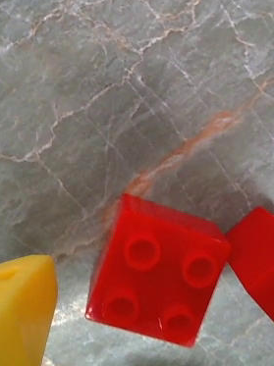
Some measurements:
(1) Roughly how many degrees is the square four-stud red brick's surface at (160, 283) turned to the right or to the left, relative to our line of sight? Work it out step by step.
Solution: Normal (right, down, forward): (-0.06, 0.13, -0.99)
Result: 0°
